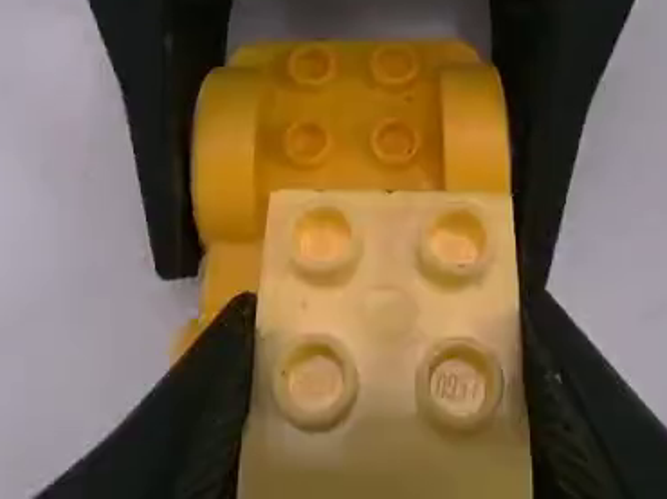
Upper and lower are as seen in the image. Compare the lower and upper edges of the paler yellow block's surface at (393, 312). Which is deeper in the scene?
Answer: The upper edge.
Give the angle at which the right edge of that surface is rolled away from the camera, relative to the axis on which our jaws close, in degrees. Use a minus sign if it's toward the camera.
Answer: 0
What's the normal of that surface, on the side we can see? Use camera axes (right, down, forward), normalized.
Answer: [-0.08, -0.26, -0.96]
